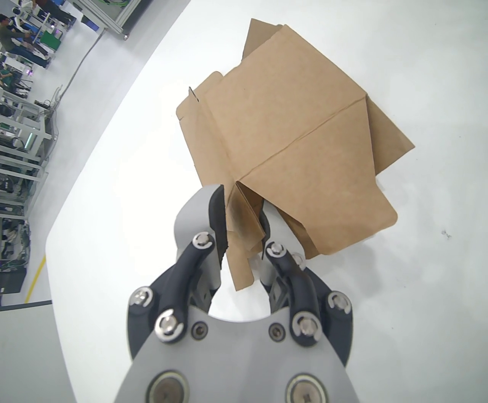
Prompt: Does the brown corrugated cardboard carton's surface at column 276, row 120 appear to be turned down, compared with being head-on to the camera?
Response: No

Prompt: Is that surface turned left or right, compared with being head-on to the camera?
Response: Left

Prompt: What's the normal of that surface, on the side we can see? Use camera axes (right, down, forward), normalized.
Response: x=-0.40, y=-0.16, z=-0.90

